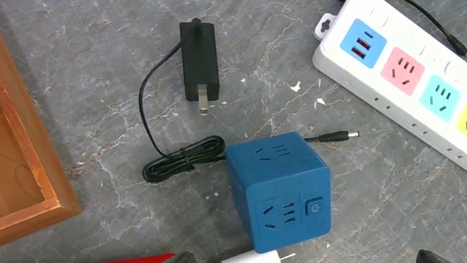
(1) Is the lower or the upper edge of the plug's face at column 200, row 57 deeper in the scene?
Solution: Upper
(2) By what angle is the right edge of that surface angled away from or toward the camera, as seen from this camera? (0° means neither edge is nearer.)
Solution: 0 degrees
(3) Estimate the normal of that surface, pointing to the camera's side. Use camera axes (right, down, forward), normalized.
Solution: x=0.07, y=-0.26, z=-0.96
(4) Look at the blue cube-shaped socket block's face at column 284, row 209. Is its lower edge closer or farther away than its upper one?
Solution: Farther away
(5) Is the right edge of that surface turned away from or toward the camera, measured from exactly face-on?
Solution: Away
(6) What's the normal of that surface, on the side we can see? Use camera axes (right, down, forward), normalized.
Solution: x=0.20, y=0.36, z=-0.91
